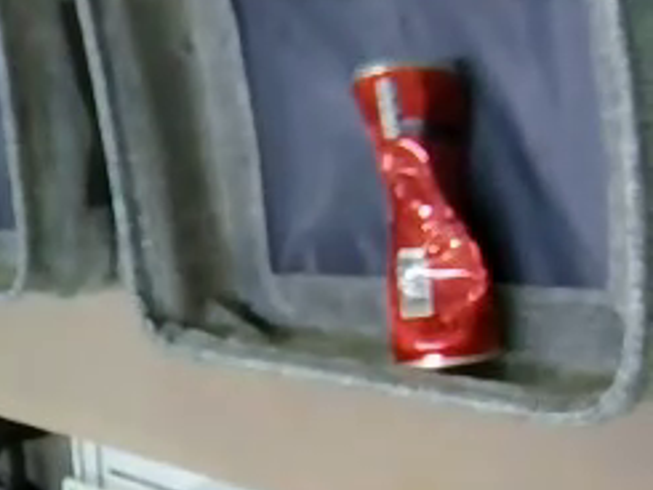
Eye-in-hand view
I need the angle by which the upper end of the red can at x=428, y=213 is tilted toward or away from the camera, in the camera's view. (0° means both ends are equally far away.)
1 deg toward
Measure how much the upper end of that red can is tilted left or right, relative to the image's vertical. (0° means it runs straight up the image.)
9 deg left
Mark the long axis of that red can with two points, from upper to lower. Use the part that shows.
x=399, y=60 and x=447, y=367
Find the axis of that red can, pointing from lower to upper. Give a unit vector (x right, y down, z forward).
x=-0.14, y=-0.99, z=-0.03
